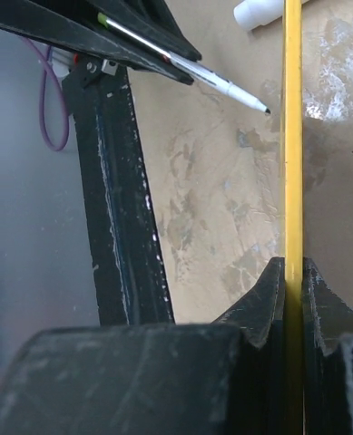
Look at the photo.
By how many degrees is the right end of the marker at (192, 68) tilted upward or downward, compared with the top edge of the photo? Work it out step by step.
Ends: right (270, 112); left (97, 15)
Result: 29° down.

